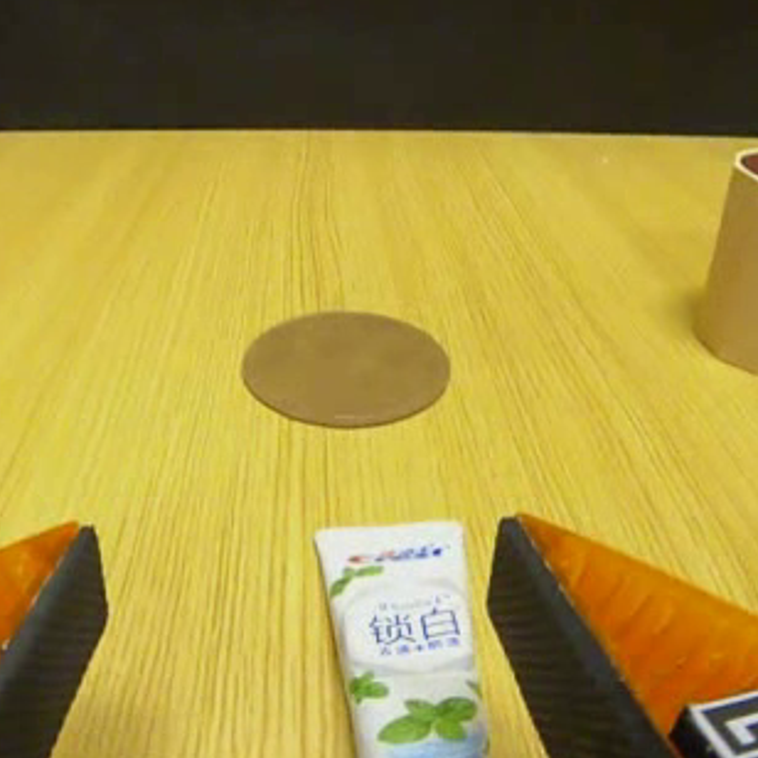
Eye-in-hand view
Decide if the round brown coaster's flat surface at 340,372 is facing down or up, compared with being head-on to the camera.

up

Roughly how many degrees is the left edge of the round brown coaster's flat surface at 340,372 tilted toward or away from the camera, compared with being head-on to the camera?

2 degrees toward

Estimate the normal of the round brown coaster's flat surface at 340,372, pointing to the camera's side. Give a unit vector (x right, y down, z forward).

x=0.04, y=-0.79, z=-0.62

